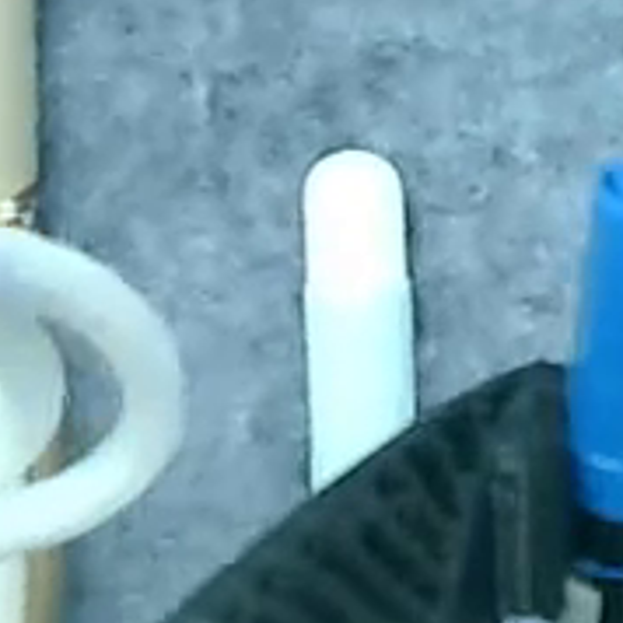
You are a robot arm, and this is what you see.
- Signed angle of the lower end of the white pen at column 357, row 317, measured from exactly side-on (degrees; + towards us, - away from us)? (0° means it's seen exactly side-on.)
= -13
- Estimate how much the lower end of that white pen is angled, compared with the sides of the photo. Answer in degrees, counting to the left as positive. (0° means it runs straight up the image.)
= 0
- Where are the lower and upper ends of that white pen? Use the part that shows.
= column 358, row 486 and column 356, row 152
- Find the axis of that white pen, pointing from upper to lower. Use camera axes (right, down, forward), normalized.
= [0.03, 0.98, 0.22]
